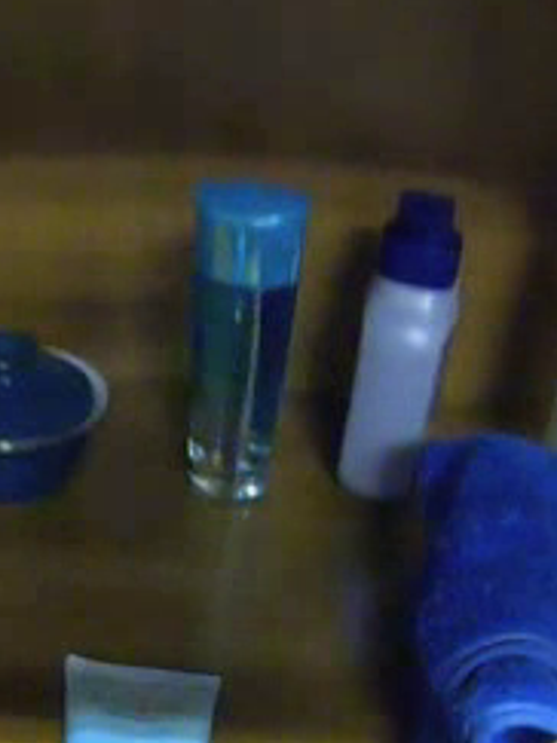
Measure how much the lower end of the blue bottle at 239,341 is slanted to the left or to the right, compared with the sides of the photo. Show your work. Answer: Ends: lower 222,501; upper 250,182
Result: left by 5°
